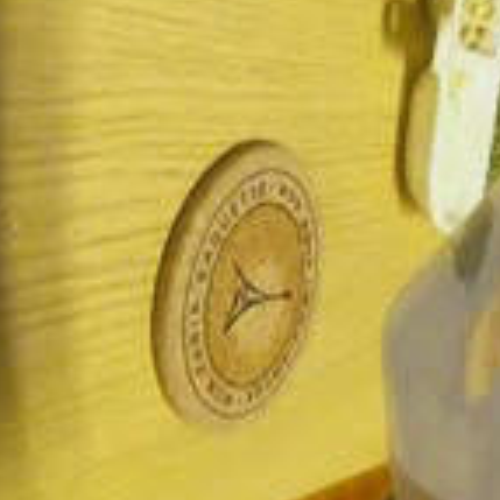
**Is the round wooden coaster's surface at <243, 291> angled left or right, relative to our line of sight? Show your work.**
Normal (right, down, forward): (0.83, 0.13, -0.54)
Result: Right

